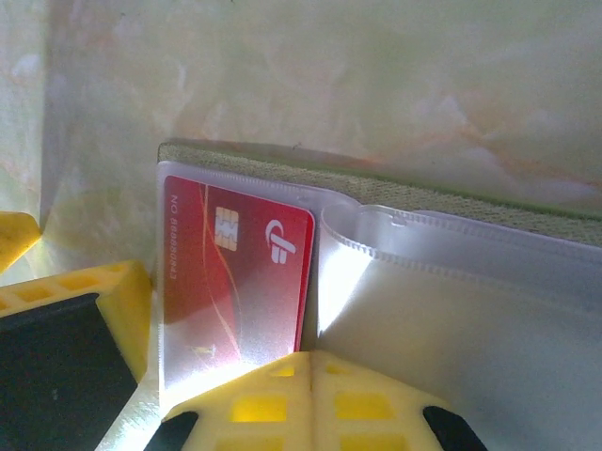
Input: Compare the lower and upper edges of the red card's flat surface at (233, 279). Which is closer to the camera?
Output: upper
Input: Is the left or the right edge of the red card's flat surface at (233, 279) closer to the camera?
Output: right
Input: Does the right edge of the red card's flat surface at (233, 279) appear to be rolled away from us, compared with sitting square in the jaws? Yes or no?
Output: no
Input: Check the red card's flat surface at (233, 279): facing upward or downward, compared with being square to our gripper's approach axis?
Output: up
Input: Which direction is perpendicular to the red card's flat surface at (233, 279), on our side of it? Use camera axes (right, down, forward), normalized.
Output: (-0.56, 0.16, -0.81)
